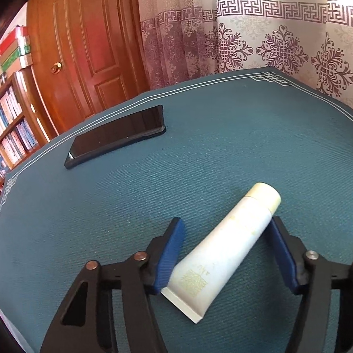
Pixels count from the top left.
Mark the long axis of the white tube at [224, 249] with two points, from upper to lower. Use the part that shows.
[271, 186] and [174, 308]

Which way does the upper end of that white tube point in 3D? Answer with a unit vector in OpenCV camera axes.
[0.71, -0.62, 0.34]

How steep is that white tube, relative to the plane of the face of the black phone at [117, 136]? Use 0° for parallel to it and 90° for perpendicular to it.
2 degrees

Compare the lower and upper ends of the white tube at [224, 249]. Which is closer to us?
the lower end

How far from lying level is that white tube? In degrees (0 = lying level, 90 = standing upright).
1 degree

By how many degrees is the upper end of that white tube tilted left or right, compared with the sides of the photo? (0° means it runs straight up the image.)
right by 38 degrees

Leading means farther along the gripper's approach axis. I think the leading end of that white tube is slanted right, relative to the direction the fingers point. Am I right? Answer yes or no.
yes

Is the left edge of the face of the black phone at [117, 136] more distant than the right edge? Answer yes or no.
yes

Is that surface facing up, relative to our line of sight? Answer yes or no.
yes

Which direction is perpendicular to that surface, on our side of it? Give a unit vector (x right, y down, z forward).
[-0.23, -0.62, -0.75]

